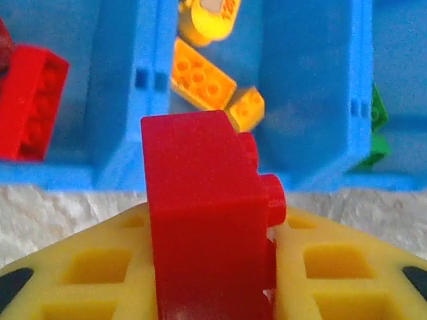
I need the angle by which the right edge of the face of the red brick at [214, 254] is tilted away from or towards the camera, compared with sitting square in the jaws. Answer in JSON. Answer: {"direction": "away", "degrees": 11}
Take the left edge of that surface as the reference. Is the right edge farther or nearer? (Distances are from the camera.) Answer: farther
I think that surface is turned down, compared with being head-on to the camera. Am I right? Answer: yes
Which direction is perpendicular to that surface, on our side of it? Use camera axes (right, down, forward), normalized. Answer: [0.19, 0.44, -0.88]
